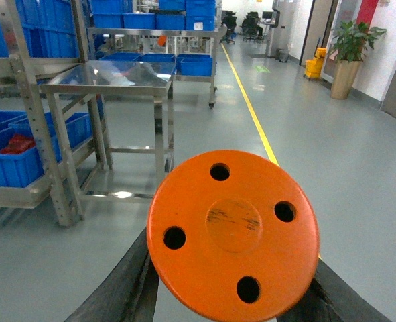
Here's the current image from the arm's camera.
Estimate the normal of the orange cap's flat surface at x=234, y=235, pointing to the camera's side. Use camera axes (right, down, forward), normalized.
x=0.04, y=-0.26, z=-0.96
